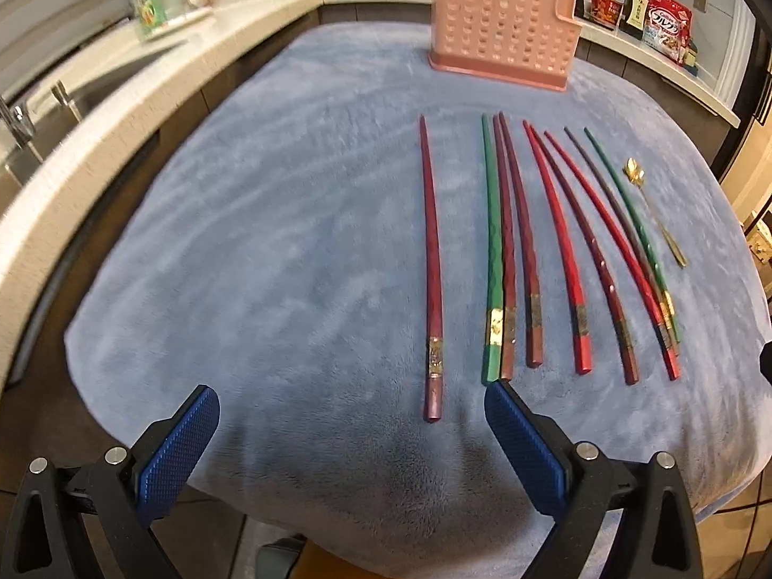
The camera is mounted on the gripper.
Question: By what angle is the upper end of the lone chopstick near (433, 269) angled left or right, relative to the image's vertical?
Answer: Left by 2°

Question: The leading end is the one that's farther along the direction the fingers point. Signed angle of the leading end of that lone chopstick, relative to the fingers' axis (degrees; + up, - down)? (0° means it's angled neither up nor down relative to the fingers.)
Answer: 45

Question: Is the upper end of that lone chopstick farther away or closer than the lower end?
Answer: Farther away

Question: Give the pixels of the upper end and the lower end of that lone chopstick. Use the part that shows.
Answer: (421, 116) and (432, 422)

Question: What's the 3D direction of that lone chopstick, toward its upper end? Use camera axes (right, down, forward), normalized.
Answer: [0.05, -0.86, 0.50]

